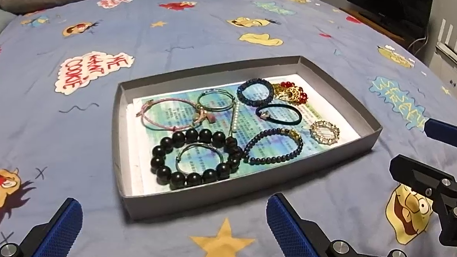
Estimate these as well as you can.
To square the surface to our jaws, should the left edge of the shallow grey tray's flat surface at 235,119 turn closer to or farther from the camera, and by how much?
turn it 6 deg closer to the camera
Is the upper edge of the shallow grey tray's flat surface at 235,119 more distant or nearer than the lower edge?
more distant
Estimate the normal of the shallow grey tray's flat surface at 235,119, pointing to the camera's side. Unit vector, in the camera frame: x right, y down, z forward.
(0.06, -0.75, -0.66)
